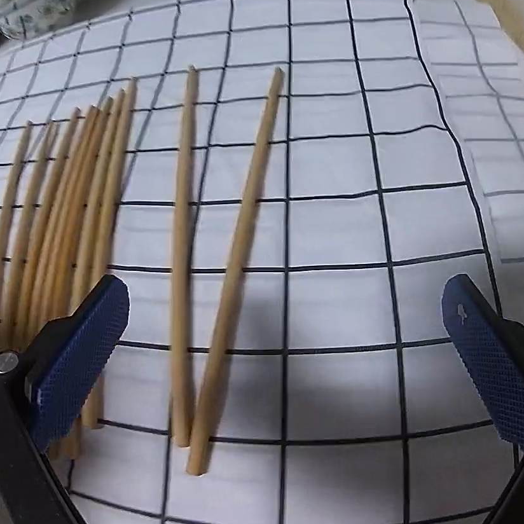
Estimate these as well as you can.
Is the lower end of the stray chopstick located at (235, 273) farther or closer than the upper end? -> Closer.
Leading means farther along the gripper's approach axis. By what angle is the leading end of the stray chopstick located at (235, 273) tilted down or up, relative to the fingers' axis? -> 39 deg up.
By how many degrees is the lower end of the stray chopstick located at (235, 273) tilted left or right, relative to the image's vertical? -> 12 deg left.
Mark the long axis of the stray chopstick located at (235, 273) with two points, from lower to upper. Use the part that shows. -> (196, 475) and (280, 68)
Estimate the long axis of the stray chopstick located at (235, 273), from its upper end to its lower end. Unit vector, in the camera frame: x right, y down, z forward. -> (-0.16, 0.91, -0.39)
